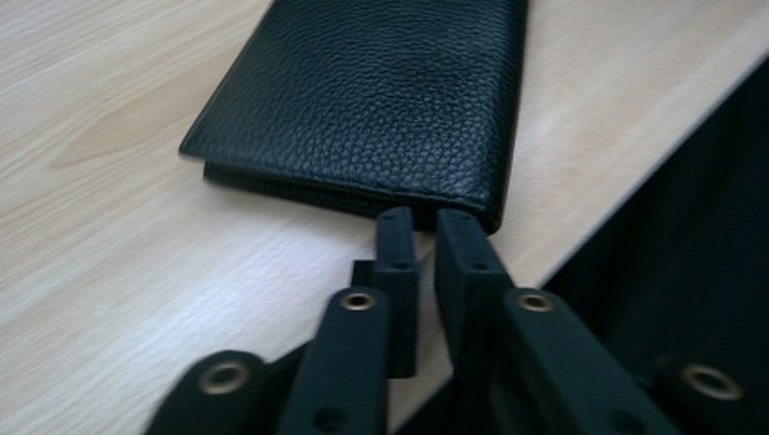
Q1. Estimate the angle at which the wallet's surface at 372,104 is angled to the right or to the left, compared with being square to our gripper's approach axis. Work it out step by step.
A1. Normal (right, down, forward): (-0.06, -0.46, -0.88)
Fingers: (0.00, -0.30, 0.95)
Result: to the left by 5 deg

